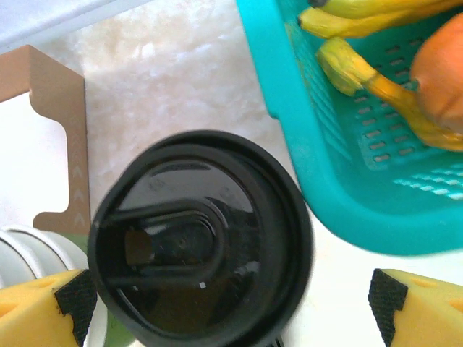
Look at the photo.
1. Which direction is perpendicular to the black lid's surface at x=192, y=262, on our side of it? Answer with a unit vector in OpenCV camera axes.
(-0.31, -0.17, -0.94)
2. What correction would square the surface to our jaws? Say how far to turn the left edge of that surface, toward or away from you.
Turn it toward me by 18 degrees
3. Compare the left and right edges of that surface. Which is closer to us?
The right edge
